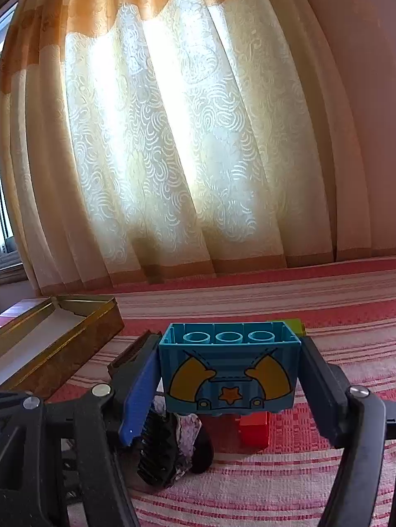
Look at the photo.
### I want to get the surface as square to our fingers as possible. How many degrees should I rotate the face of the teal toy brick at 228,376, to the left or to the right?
Turn it left by 1 degree.

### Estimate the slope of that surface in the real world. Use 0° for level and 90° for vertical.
73 degrees.

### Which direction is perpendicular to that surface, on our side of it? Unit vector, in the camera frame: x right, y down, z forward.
x=-0.10, y=-0.01, z=-1.00

